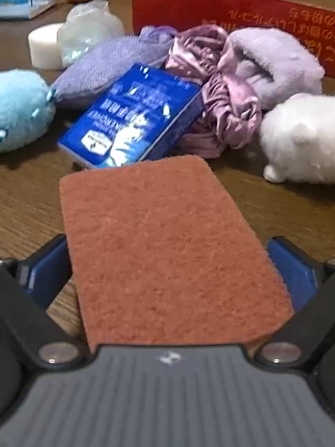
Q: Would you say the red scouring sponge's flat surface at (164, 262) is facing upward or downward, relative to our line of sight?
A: up
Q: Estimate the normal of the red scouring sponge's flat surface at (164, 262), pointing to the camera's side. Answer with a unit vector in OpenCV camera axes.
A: x=0.03, y=-0.68, z=-0.73
